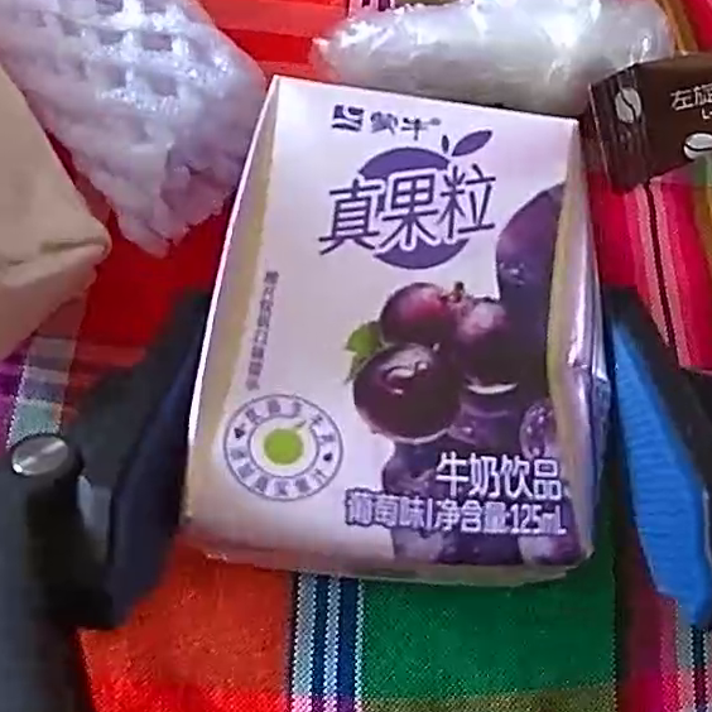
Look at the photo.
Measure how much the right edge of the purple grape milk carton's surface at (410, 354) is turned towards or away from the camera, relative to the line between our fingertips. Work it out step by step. Normal (right, down, forward): x=0.09, y=-0.35, z=-0.93
Line between the fingertips: x=1.00, y=0.01, z=-0.05
Result: away from the camera by 8 degrees
